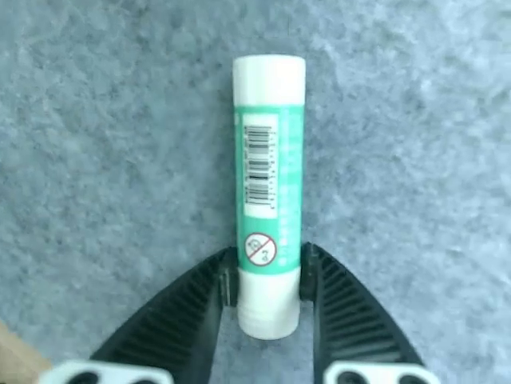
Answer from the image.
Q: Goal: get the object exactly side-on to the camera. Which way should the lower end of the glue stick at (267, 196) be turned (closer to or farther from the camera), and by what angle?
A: Turn it 17° closer to the camera.
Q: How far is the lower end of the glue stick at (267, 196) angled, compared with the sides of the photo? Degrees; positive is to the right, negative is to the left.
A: 0
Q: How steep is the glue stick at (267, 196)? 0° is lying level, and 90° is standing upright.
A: 0°.
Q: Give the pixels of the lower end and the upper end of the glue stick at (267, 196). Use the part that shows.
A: (266, 339) and (267, 54)
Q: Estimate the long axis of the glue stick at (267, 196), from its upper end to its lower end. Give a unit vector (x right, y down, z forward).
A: x=0.00, y=0.97, z=0.23
